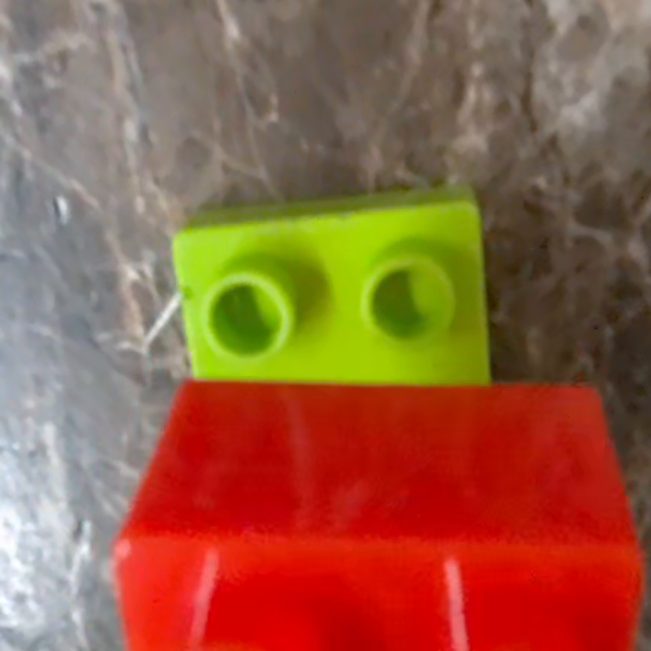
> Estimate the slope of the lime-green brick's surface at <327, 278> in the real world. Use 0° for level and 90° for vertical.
1 degree.
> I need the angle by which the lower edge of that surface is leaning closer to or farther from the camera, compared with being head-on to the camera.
Farther by 15 degrees.
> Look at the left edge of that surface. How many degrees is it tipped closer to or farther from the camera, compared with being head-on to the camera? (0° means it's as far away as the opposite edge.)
Farther by 6 degrees.
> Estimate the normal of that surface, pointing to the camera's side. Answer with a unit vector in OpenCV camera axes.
(-0.10, 0.30, -0.95)
